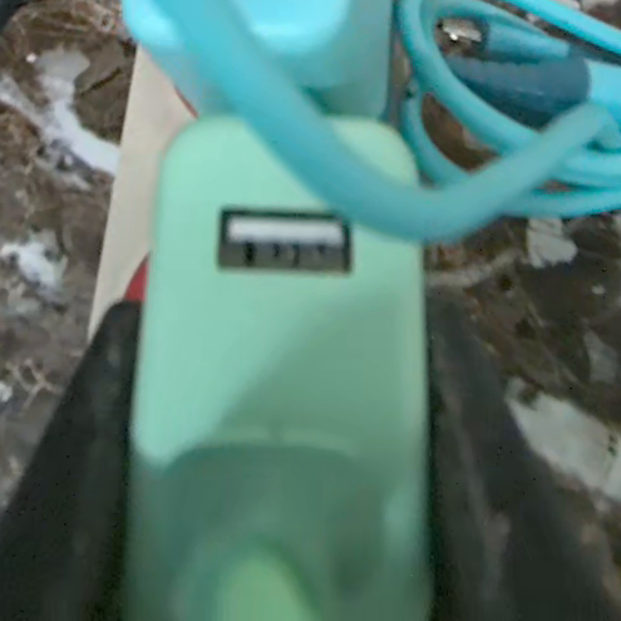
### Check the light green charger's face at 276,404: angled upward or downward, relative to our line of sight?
Down

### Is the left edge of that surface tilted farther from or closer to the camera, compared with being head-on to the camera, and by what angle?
Farther by 2°

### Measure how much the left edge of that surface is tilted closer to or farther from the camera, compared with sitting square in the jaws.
Farther by 2°

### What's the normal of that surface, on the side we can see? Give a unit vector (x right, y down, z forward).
(0.01, 0.10, -1.00)

